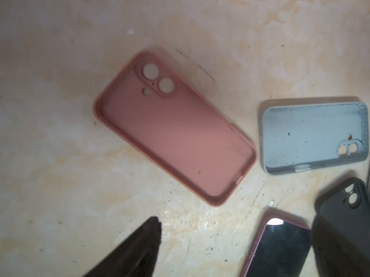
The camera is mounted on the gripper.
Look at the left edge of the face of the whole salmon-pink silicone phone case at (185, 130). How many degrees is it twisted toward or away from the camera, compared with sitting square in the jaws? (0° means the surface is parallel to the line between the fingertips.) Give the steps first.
Normal (right, down, forward): (-0.01, 0.12, -0.99)
Line between the fingertips: (0.96, 0.00, -0.27)
Result: 15° toward
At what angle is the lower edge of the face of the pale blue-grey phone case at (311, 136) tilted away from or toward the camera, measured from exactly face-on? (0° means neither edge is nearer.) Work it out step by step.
Normal (right, down, forward): (-0.01, 0.12, -0.99)
Result: 8° away
